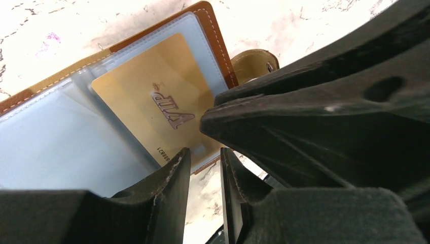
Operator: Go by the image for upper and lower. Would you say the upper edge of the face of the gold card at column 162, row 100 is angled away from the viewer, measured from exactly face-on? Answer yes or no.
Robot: no
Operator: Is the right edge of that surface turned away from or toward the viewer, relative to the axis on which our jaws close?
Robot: away
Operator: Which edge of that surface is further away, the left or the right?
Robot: right
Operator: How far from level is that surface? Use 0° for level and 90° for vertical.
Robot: 13 degrees
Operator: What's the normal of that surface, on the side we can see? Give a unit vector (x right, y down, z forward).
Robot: [0.42, 0.37, -0.83]
